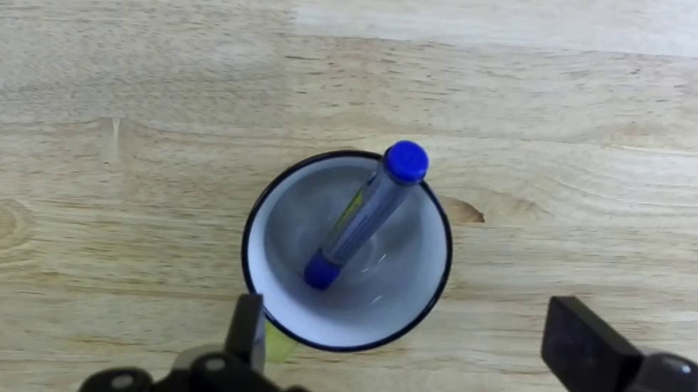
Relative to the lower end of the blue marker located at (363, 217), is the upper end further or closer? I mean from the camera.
closer
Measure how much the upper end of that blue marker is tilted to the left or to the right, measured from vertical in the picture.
right by 38 degrees
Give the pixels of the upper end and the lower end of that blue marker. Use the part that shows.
(419, 146) and (309, 285)
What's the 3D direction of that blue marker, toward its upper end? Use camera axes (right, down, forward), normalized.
(0.34, -0.49, -0.80)
